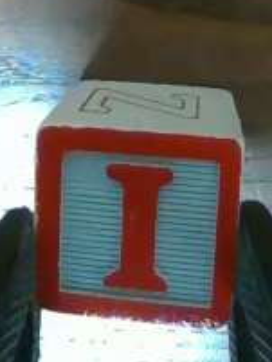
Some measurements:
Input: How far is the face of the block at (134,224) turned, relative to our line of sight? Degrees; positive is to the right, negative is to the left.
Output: -5
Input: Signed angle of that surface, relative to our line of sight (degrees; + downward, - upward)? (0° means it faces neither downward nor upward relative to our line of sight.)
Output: 21
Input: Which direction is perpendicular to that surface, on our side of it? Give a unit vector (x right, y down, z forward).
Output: (-0.08, 0.29, -0.95)
